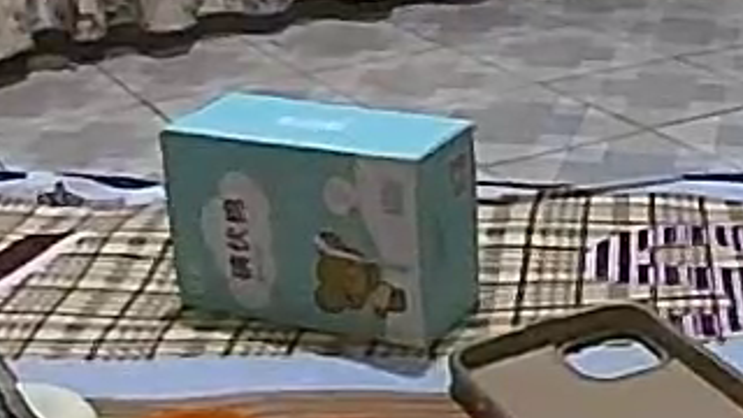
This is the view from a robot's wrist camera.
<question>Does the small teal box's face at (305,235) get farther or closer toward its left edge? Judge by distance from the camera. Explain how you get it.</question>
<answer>Normal (right, down, forward): x=-0.49, y=0.29, z=-0.82
Result: Farther.</answer>
